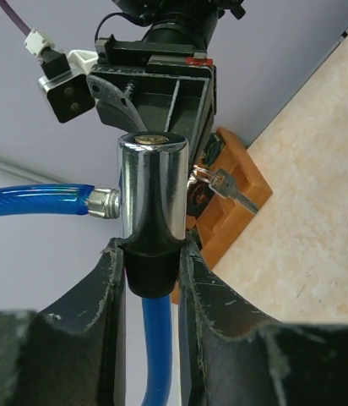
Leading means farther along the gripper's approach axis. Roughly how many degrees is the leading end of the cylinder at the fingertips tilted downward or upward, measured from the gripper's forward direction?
up by 64 degrees

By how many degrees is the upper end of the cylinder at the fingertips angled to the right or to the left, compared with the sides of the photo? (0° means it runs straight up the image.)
right by 1 degree

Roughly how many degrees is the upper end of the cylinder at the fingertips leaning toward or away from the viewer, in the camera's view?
toward by 27 degrees

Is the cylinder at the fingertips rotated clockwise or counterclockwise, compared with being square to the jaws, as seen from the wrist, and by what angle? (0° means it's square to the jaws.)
CW by 1 degree

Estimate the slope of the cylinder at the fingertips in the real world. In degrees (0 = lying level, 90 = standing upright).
25 degrees

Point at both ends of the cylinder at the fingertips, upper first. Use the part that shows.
<154, 132> and <150, 298>

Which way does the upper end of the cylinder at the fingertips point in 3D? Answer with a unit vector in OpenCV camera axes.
[0.04, -0.91, -0.40]

